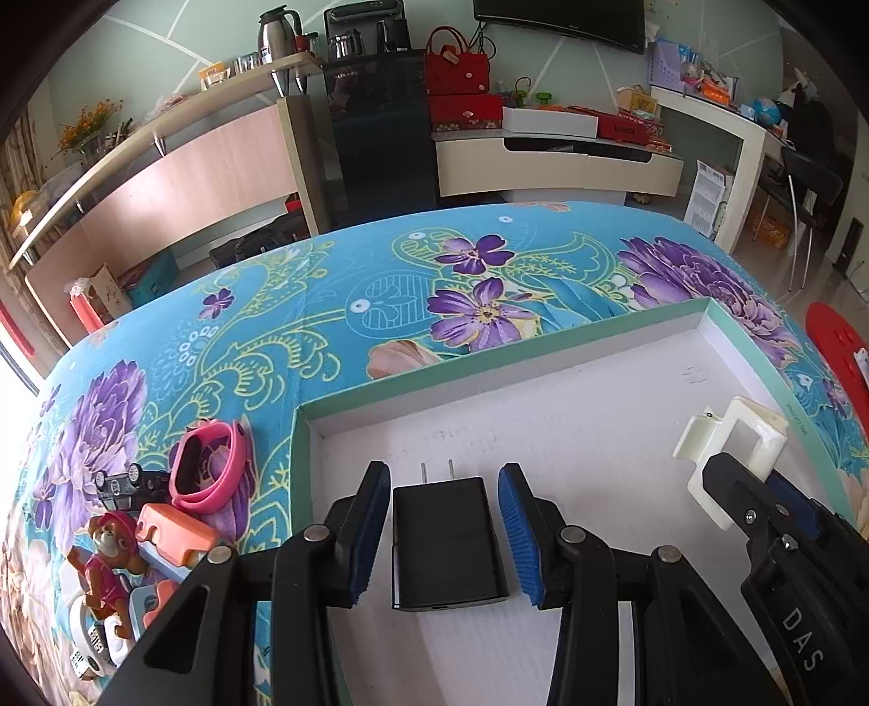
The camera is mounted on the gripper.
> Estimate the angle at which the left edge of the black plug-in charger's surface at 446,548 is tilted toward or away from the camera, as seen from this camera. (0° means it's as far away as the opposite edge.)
Away from the camera by 5 degrees.
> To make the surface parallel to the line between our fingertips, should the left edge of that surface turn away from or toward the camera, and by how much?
Turn it toward the camera by 6 degrees.
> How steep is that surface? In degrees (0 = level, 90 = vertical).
7 degrees.
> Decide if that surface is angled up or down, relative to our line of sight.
Up.
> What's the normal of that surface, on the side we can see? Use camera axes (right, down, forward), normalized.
[-0.11, -0.75, -0.65]
